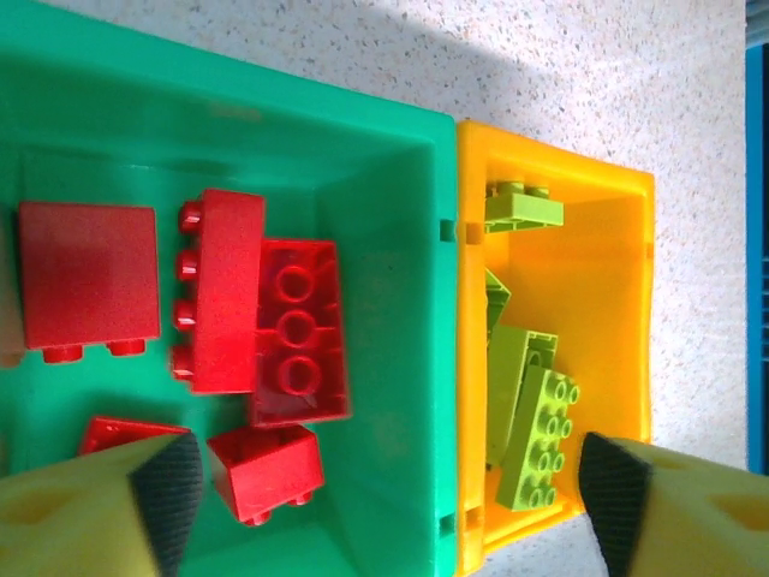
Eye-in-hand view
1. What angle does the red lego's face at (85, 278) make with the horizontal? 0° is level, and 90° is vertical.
0 degrees
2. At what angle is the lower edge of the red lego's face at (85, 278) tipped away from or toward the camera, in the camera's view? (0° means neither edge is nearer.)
toward by 1 degree
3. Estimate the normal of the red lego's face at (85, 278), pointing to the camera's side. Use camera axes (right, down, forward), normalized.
[0.56, 0.01, -0.83]
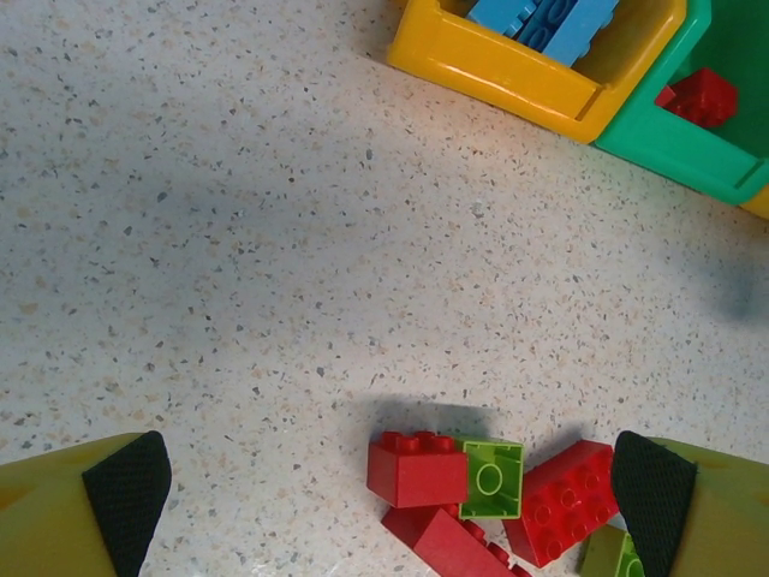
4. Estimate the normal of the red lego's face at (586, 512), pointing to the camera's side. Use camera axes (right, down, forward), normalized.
[0.33, -0.20, -0.92]
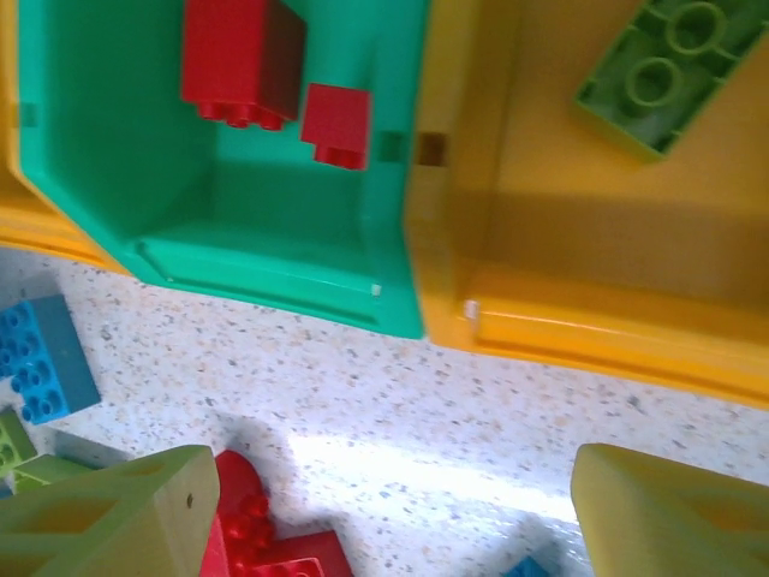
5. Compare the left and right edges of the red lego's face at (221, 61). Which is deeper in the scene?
left
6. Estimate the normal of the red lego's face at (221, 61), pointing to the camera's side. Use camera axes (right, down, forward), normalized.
[-0.28, 0.14, -0.95]
